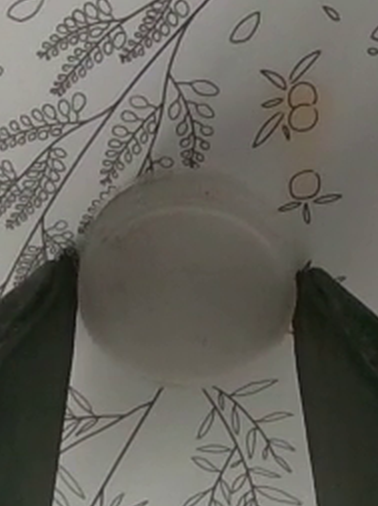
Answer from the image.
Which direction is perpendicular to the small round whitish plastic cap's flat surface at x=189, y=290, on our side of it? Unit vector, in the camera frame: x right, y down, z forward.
x=0.00, y=0.47, z=-0.88
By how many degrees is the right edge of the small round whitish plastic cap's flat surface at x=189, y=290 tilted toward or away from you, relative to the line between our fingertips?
0 deg.
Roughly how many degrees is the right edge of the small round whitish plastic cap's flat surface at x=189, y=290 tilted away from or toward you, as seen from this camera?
0 deg.
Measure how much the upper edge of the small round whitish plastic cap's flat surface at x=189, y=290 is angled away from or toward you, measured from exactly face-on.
Toward by 31 deg.
